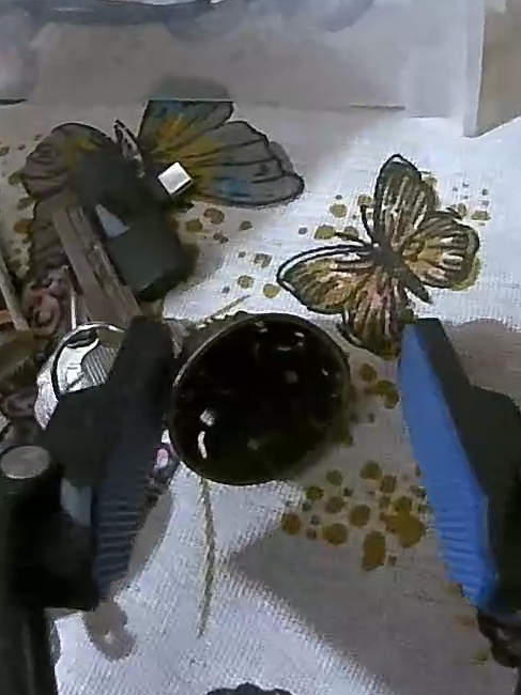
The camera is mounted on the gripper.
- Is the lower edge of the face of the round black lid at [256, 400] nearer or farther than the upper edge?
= Farther
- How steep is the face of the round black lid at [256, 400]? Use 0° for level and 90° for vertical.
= 44 degrees
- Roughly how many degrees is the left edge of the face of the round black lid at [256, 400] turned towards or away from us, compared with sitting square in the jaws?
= Towards us by 11 degrees
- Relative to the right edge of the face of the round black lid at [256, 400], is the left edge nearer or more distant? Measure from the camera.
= Nearer
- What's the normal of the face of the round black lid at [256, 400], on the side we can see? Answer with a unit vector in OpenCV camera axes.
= x=0.16, y=0.27, z=-0.95
